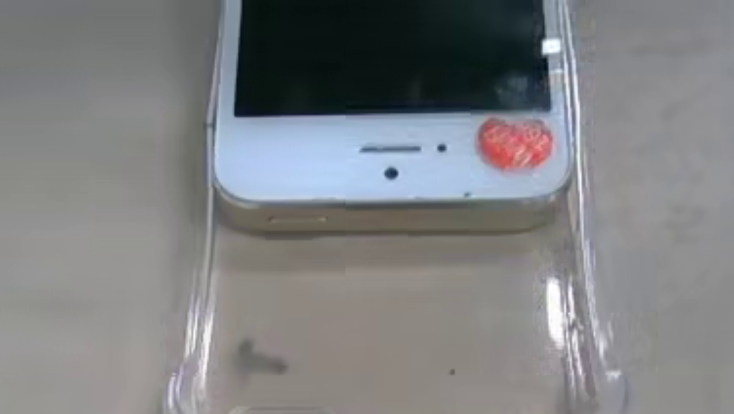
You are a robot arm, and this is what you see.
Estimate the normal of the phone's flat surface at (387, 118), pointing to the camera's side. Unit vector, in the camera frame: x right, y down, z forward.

(-0.02, -0.60, -0.80)

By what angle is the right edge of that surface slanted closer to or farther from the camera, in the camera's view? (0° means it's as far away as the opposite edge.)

0 degrees

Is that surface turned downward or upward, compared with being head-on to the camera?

upward

